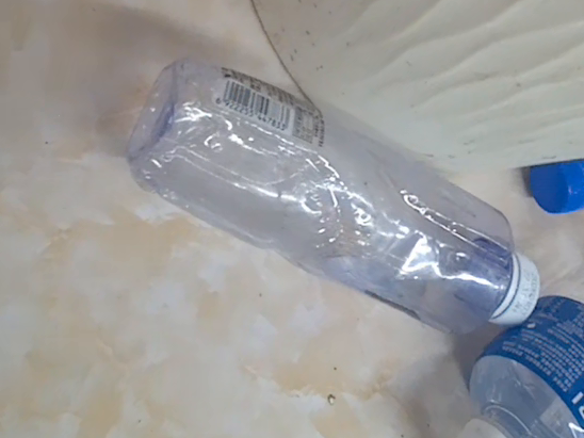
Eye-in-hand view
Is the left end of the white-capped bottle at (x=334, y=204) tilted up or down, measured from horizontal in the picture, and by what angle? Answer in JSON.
{"direction": "up", "degrees": 27}
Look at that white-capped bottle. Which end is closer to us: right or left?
the left end
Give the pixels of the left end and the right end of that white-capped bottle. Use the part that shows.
(x=143, y=108) and (x=534, y=305)
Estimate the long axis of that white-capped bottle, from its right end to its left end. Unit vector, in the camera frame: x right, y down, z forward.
[-0.84, -0.38, -0.38]
